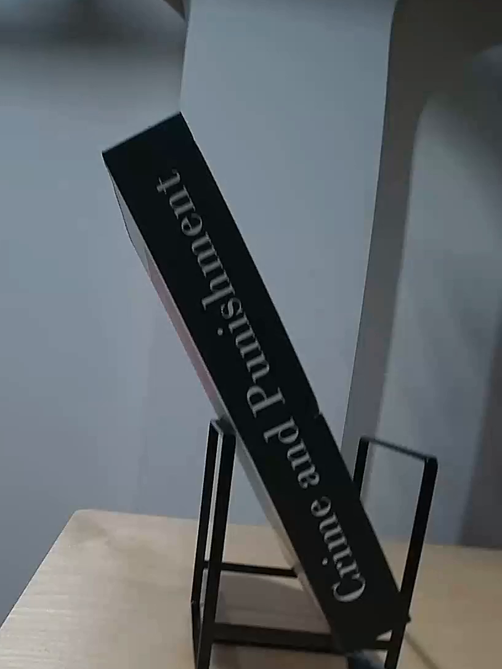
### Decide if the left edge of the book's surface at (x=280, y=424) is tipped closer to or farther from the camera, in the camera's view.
closer

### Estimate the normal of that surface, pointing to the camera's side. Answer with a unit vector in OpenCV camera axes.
(0.14, -0.04, -0.99)

